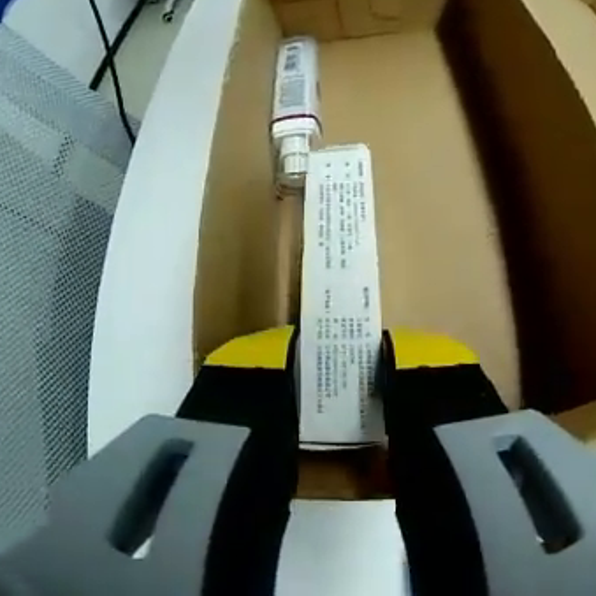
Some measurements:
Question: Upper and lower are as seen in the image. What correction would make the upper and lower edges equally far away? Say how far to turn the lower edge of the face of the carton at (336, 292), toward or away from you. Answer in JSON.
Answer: {"turn": "away", "degrees": 18}

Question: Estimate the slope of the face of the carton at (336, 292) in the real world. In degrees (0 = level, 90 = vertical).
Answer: 7°

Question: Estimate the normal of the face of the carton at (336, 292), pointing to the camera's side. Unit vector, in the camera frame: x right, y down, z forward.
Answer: [-0.17, -0.30, -0.94]

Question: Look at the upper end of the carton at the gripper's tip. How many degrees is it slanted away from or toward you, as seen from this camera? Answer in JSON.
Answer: {"direction": "away", "degrees": 20}

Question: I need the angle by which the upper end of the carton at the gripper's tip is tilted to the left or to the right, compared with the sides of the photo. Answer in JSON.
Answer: {"direction": "none", "degrees": 0}

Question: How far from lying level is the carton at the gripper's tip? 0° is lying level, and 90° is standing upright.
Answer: 6°

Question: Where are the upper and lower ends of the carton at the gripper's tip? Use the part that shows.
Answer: (339, 144) and (340, 451)

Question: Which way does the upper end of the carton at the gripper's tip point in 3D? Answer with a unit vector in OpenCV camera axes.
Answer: [0.05, -0.95, 0.29]

